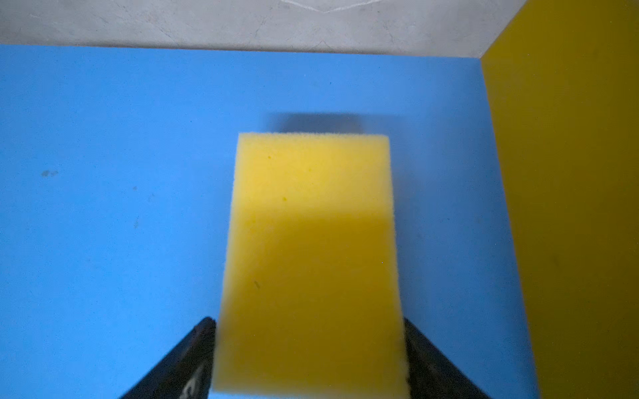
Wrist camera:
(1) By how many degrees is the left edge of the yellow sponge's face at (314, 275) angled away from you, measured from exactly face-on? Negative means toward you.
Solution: -1
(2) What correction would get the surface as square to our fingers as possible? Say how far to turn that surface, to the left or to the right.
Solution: Turn it 2 degrees right.
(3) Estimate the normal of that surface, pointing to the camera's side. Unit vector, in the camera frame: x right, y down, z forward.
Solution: x=0.04, y=-0.31, z=-0.95
